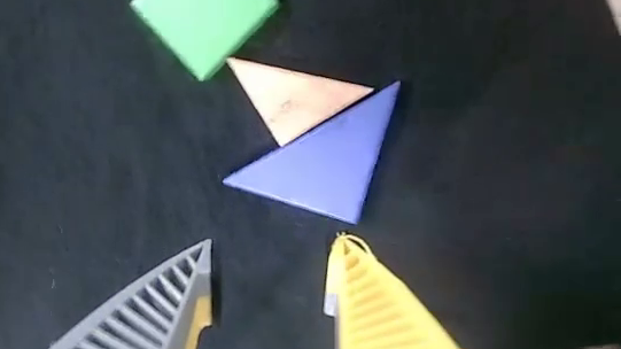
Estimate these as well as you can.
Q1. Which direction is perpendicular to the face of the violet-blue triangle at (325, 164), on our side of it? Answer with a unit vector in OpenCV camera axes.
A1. x=-0.13, y=0.22, z=-0.97

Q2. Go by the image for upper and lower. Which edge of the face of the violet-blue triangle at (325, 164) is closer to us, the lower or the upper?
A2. Upper.

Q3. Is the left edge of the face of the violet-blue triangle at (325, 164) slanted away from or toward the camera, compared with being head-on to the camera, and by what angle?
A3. 6 degrees away.

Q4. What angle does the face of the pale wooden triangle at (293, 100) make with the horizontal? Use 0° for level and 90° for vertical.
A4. 1 degree.

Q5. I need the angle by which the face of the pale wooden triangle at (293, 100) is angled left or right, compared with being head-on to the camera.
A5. 8 degrees left.

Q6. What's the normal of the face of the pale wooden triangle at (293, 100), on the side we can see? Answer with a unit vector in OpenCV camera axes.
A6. x=-0.10, y=0.23, z=-0.97

